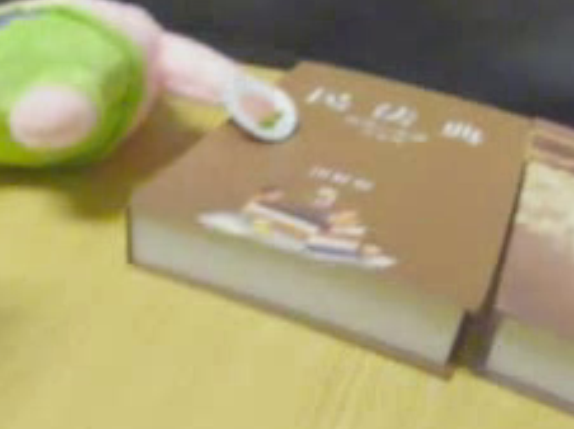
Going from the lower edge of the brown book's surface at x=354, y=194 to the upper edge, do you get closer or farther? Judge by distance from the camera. farther
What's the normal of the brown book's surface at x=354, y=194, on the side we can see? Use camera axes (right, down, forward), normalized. (0.09, -0.86, -0.50)
